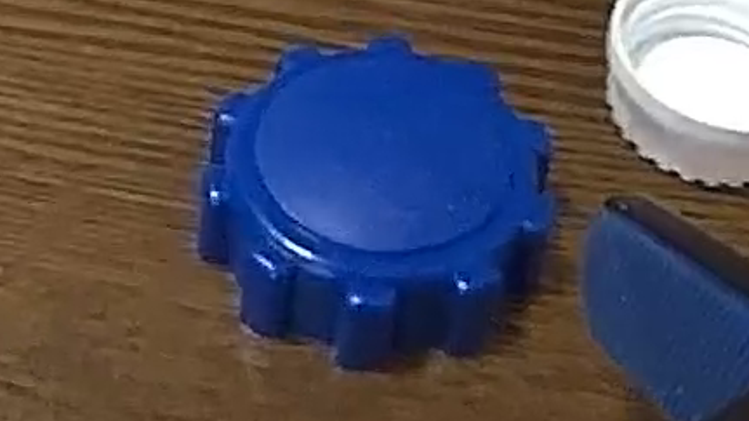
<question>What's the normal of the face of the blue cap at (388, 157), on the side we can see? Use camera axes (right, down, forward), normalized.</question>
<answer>x=0.11, y=-0.62, z=-0.78</answer>
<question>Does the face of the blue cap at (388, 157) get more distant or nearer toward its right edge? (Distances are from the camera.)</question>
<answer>More distant.</answer>
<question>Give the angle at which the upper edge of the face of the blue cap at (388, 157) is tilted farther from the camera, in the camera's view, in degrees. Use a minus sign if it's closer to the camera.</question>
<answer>41</answer>
